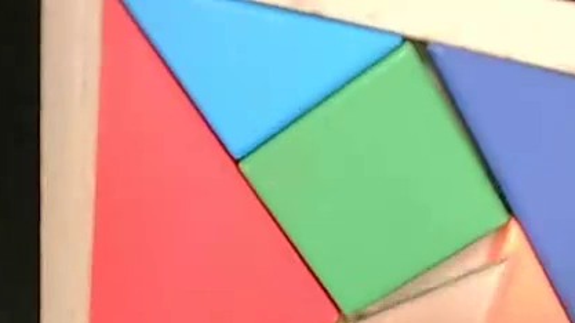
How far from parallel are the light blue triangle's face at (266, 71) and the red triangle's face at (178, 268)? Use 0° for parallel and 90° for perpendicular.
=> 1 degree
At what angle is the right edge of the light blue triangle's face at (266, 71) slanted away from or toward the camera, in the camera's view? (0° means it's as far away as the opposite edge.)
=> 6 degrees toward the camera
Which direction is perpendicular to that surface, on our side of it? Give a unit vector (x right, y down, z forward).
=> (-0.08, 0.14, -0.99)
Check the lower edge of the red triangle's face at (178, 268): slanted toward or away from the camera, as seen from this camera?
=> away from the camera
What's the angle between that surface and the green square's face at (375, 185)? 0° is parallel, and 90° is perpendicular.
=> 1 degree
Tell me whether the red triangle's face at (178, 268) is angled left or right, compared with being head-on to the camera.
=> left
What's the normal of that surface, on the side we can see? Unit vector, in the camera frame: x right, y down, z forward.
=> (-0.08, 0.16, -0.98)
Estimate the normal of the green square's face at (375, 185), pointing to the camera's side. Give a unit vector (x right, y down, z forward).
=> (-0.09, 0.15, -0.98)
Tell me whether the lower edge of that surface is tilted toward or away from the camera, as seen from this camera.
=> away from the camera
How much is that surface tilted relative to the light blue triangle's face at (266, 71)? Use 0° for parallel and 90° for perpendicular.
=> 1 degree
